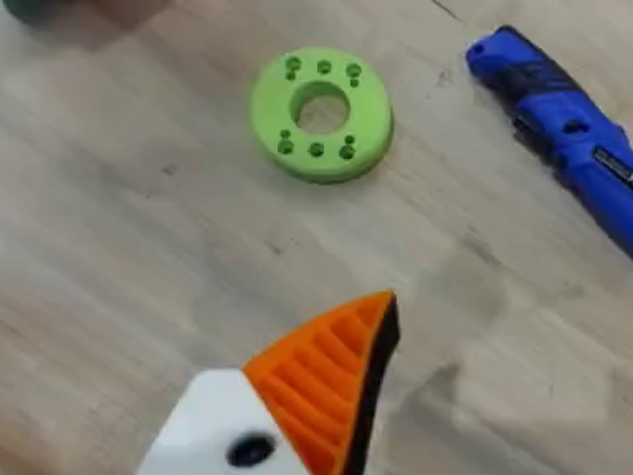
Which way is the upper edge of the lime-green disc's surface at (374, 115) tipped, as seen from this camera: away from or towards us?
Away
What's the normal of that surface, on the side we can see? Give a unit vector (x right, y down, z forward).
(-0.17, -0.24, -0.96)
